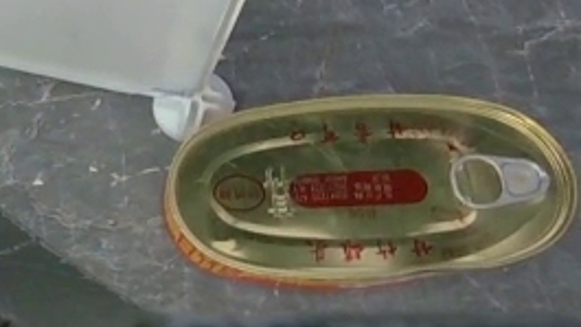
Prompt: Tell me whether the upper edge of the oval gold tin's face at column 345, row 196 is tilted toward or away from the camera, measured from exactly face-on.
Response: Away

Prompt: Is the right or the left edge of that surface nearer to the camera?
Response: Left

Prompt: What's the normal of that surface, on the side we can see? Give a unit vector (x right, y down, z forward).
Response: [0.21, -0.23, -0.95]

